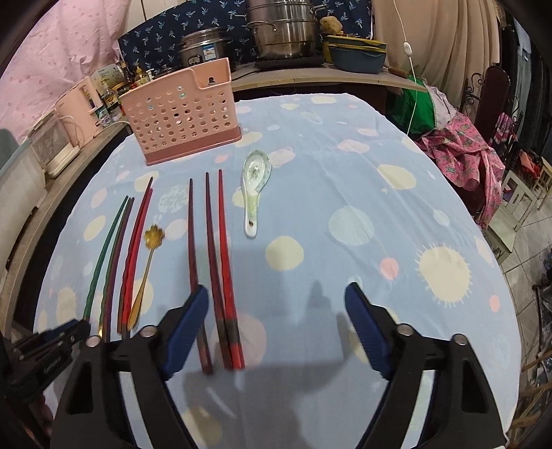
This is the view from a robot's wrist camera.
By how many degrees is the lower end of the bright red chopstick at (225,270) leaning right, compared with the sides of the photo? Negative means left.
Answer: 5
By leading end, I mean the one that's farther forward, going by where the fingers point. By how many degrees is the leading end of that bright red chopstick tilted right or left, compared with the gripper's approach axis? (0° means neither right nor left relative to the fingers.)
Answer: Left by 15 deg
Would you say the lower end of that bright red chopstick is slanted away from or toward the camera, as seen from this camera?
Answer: Toward
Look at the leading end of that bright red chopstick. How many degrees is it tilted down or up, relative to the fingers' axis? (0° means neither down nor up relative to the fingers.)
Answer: Up by 36 deg
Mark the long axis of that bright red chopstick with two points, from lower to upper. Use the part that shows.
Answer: (239,369) and (220,169)
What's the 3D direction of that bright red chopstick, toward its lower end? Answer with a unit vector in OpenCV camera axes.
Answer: [0.20, 0.74, -0.64]
